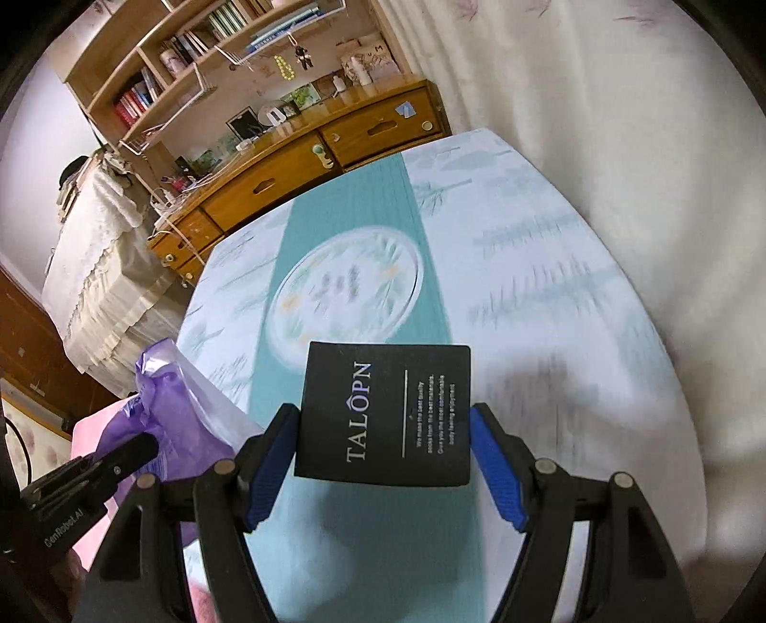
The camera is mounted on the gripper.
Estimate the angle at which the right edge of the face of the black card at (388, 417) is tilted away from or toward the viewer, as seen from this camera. 1 deg toward
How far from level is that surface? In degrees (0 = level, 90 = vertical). 21 deg
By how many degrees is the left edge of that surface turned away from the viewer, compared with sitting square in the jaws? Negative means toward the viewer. 2
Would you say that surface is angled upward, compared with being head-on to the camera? yep
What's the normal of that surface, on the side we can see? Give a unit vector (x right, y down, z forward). x=-0.04, y=-0.49, z=-0.87
